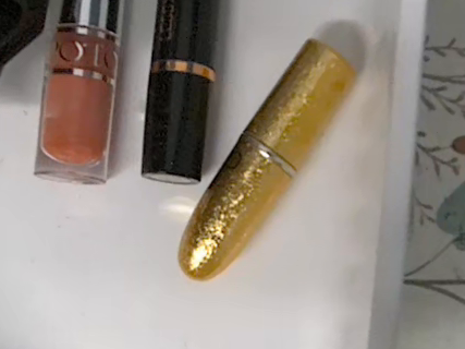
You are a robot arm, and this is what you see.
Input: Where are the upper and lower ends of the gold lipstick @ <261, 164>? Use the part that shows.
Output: <335, 51> and <188, 275>
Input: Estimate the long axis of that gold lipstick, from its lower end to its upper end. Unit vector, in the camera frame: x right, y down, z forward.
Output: (0.58, -0.82, 0.02)
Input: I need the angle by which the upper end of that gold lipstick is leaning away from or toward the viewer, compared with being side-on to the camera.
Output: 3 degrees away
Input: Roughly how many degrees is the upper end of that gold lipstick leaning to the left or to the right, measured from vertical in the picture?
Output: 33 degrees right
